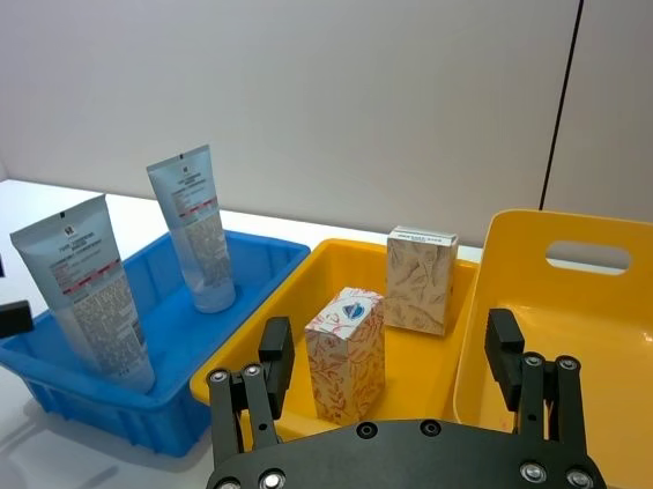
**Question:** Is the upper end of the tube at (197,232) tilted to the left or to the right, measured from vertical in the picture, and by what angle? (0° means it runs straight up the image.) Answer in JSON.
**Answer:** {"direction": "left", "degrees": 15}

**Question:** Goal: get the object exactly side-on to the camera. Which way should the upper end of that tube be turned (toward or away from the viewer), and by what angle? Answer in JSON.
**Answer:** {"turn": "away", "degrees": 19}

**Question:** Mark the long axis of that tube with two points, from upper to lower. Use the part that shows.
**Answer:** (175,150) and (218,311)

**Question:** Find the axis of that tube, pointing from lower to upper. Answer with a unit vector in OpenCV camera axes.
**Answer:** [-0.12, -0.91, -0.39]

